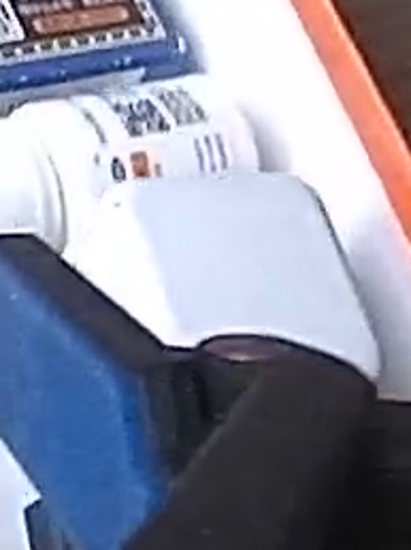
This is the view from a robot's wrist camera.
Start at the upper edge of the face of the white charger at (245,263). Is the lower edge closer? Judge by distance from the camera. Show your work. Normal (right, down, forward): [0.38, -0.58, -0.72]
Result: Yes.
